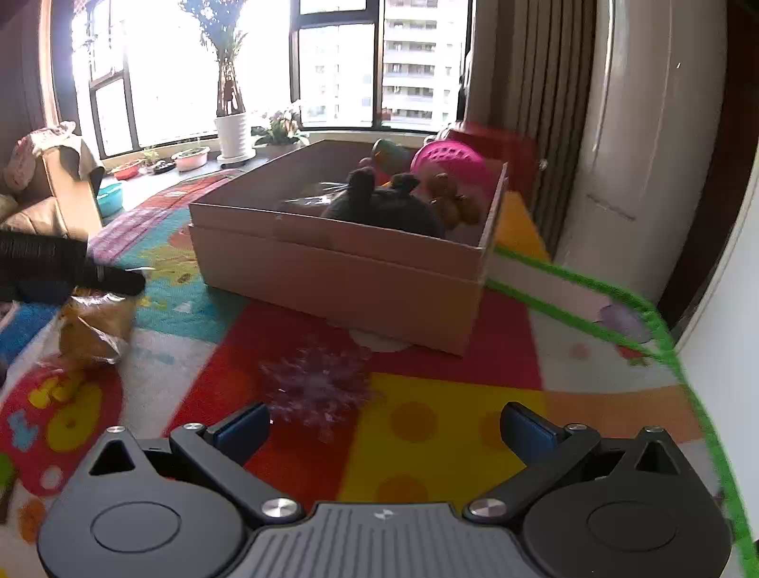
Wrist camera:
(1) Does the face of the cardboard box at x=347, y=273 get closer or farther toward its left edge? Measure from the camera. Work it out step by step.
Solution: Normal (right, down, forward): (-0.33, 0.51, -0.79)
Result: Farther
